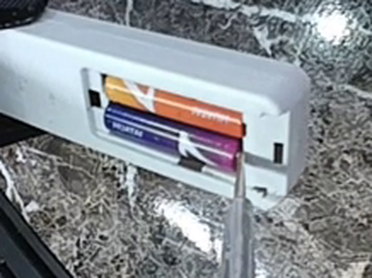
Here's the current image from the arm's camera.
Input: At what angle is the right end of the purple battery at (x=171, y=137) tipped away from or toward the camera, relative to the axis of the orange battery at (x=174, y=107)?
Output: 0 degrees
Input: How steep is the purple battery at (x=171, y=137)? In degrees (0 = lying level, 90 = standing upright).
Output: 8 degrees
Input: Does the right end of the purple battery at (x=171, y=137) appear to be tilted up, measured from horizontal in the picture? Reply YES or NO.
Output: NO
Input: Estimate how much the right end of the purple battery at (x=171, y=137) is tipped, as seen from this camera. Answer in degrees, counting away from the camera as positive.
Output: -27
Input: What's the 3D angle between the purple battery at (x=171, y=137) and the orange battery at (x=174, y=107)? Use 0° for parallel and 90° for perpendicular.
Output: 0 degrees
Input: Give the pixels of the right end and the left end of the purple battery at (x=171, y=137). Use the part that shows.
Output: (x=239, y=159) and (x=103, y=115)
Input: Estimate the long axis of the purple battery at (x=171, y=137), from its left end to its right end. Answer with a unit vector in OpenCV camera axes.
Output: x=0.86, y=0.27, z=-0.43
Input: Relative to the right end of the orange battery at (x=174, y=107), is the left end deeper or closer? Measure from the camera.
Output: Deeper
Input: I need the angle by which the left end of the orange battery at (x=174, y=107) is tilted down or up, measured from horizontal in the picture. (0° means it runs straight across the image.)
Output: Up by 16 degrees
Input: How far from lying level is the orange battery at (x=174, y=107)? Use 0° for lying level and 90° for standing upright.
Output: 8 degrees
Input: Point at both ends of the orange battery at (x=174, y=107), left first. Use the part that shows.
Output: (x=102, y=86) and (x=246, y=127)
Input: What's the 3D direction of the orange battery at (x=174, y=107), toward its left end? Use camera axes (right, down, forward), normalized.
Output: x=-0.86, y=-0.27, z=0.43
